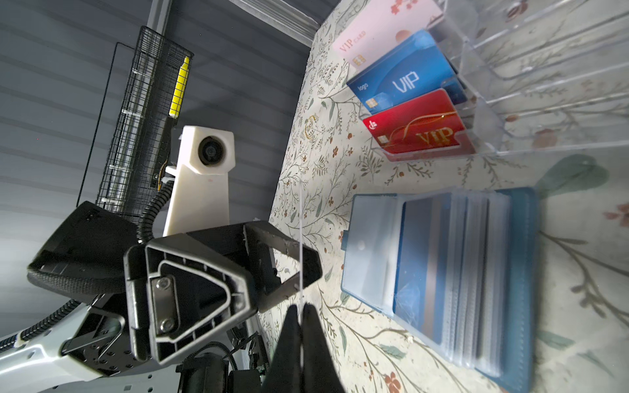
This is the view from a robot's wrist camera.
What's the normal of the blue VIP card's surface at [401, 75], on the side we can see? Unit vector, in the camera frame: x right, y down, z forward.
(-0.58, 0.79, -0.20)

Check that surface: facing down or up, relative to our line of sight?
Down.

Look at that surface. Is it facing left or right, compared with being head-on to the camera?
Left.

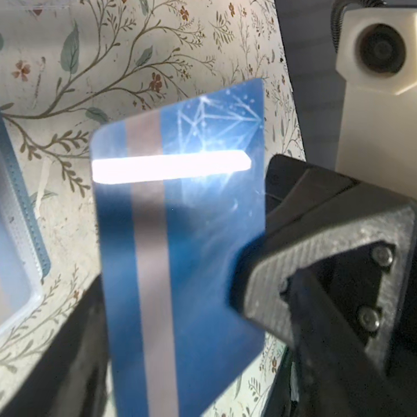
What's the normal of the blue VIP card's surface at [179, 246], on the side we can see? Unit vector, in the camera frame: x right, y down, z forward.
(0.68, 0.31, -0.66)

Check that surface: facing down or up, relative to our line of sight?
Down.

